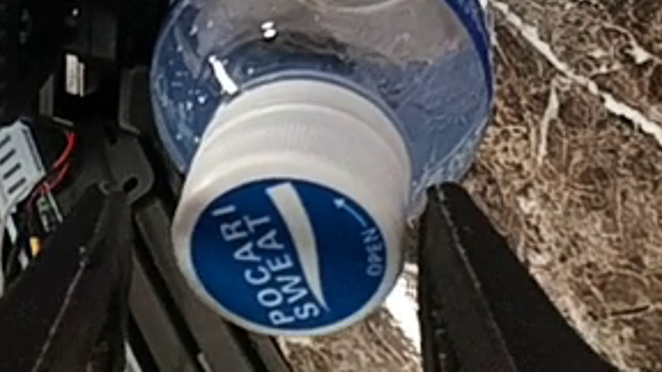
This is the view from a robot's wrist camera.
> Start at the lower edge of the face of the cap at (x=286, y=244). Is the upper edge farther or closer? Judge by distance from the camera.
closer
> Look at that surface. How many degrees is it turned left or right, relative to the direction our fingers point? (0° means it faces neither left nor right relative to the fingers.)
5° left
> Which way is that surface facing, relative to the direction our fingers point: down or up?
up
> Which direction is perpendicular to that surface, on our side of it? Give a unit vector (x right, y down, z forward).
(-0.02, 0.59, -0.81)
